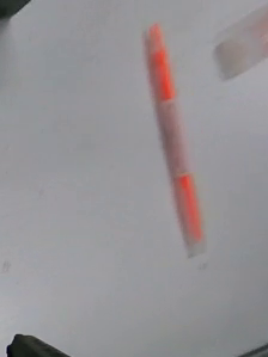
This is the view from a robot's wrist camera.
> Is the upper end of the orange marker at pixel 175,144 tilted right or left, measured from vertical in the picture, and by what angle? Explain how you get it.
Ends: upper 150,27; lower 198,255
Result: left by 12°
